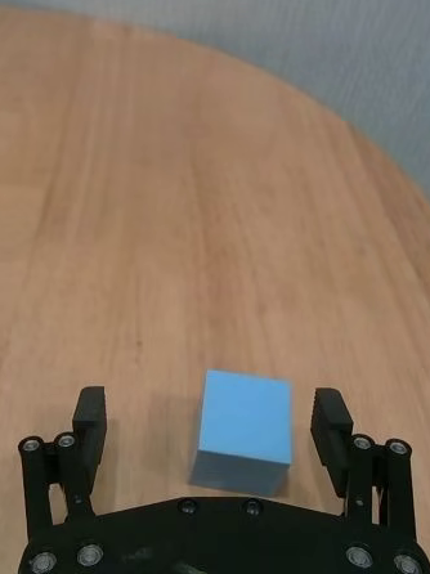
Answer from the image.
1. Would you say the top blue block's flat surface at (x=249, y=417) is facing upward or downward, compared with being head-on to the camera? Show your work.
Normal (right, down, forward): (0.14, -0.64, -0.76)
Result: up
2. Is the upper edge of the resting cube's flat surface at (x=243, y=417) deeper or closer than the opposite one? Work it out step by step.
Normal (right, down, forward): (0.13, -0.64, -0.76)
Result: deeper
